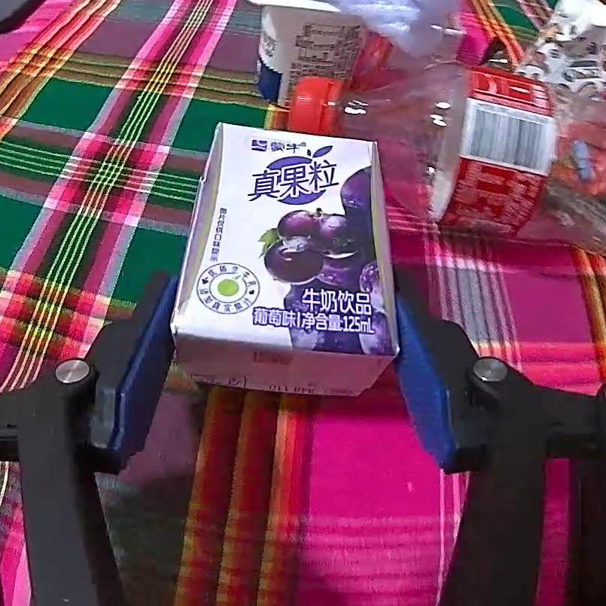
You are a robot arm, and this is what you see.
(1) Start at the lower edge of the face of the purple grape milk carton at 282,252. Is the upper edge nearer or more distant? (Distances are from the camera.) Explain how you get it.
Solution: Normal (right, down, forward): (0.13, -0.49, -0.86)
Result: more distant
